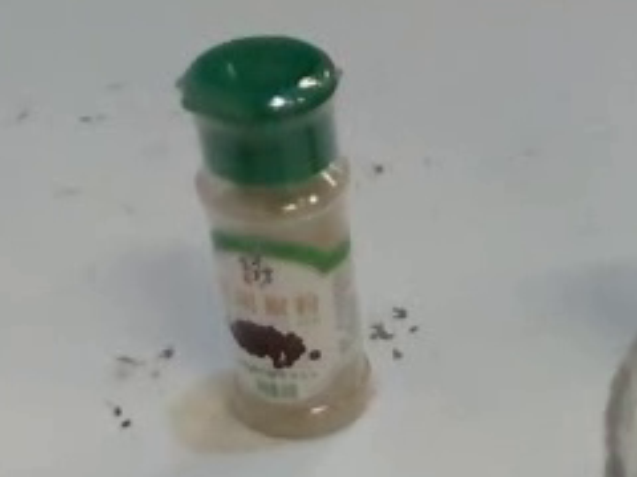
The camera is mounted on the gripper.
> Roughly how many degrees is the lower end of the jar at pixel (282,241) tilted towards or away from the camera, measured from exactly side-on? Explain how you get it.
Ends: lower (314,434); upper (249,39)
Axis, upper to lower (right, down, forward): [0.11, 0.84, 0.53]
Result: Away from the camera by 33 degrees
